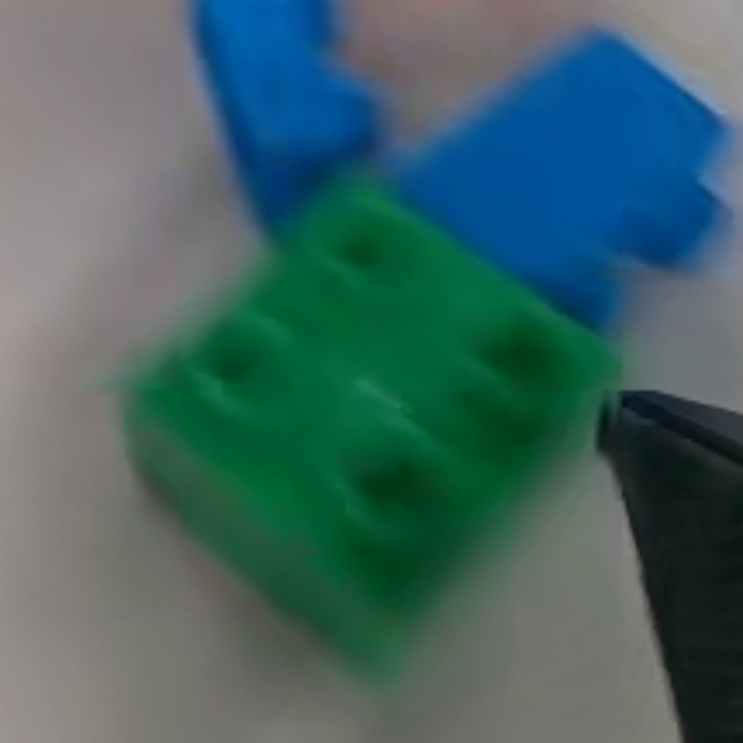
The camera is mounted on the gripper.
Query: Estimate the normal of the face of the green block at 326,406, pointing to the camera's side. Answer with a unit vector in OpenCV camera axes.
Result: x=0.05, y=-0.49, z=-0.87
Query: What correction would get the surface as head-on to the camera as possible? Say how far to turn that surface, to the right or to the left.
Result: Turn it 2 deg to the left
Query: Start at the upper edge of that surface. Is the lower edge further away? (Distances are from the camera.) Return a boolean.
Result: False
